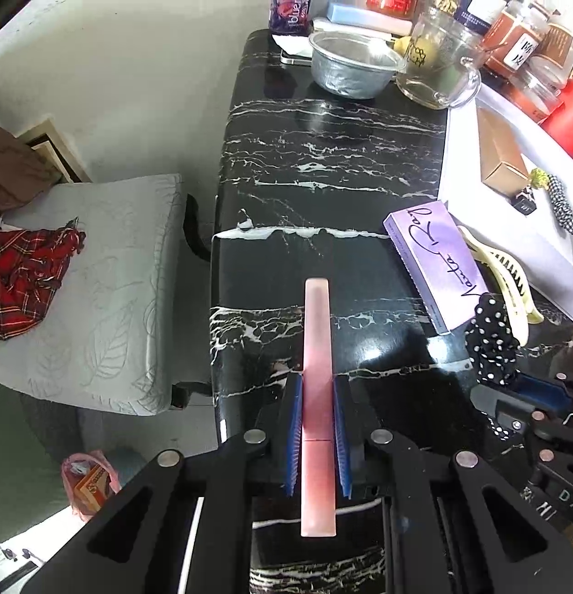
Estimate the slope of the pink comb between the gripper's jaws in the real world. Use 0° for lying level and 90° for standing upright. 5°
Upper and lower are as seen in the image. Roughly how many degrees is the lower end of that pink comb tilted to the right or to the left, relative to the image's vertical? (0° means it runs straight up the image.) 0°
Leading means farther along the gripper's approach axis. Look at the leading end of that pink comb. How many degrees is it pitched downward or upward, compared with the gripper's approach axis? up by 56°
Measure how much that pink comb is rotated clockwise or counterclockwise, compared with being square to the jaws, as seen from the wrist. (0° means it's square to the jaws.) CCW by 1°
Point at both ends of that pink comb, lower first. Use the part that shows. <318, 536> and <316, 278>
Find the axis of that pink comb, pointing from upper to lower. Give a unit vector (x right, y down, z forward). x=-0.03, y=0.94, z=-0.35
